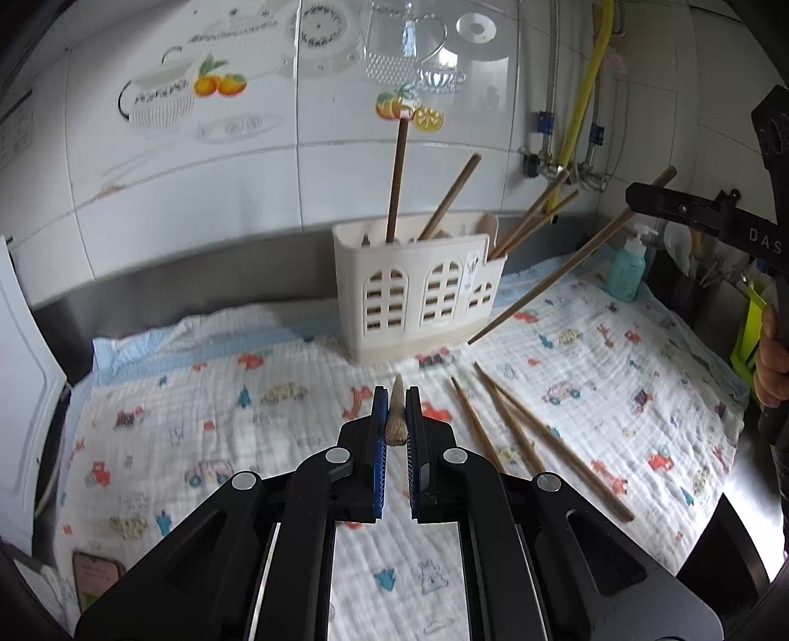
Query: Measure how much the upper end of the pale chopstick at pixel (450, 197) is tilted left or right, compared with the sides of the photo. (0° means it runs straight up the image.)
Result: Right by 33 deg.
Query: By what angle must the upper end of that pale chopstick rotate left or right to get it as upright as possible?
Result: Turn it left by 26 deg.
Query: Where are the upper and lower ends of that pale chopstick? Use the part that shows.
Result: (479, 153) and (421, 241)
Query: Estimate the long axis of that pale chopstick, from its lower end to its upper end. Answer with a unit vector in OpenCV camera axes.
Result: x=0.48, y=-0.71, z=-0.52
